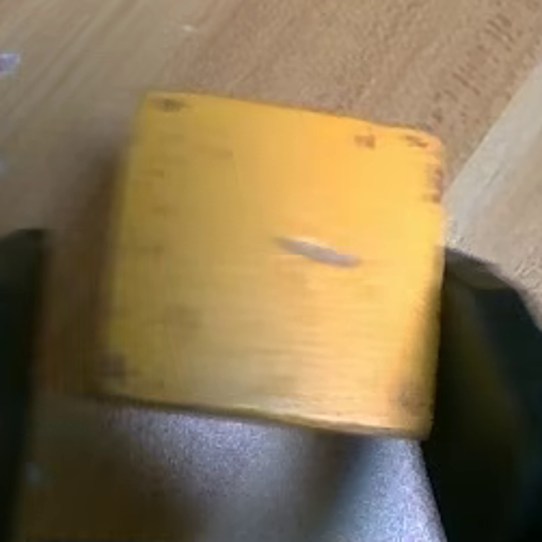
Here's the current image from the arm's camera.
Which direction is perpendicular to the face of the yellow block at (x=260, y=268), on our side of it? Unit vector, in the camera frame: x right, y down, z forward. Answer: [0.10, -0.10, -0.99]
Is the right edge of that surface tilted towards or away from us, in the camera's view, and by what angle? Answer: Away by 5°
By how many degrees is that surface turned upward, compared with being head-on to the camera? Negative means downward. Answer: 6
